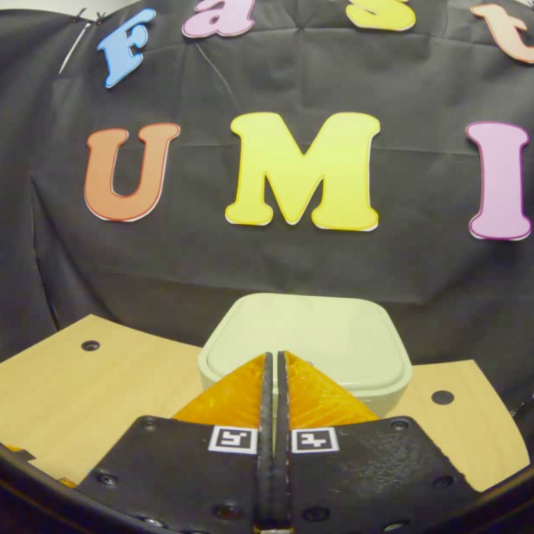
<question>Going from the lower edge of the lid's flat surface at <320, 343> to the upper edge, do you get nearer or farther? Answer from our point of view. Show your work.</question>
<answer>Normal (right, down, forward): [0.02, -0.94, -0.34]
Result: Farther</answer>
